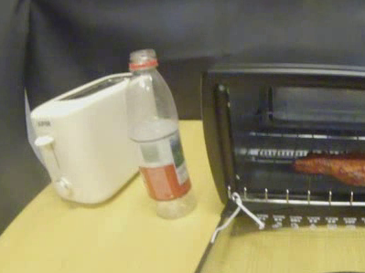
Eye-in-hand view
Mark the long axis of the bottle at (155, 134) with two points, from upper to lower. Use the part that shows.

(143, 49) and (180, 217)

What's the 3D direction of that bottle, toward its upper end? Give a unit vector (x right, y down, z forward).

[-0.18, -0.93, -0.32]

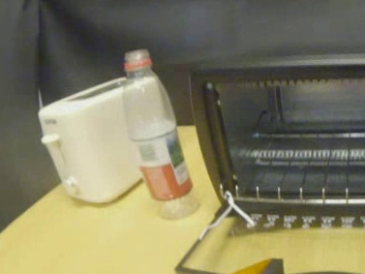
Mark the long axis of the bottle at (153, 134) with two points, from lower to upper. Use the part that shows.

(182, 217) and (137, 49)

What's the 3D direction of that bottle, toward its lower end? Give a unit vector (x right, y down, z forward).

[0.22, 0.94, 0.25]

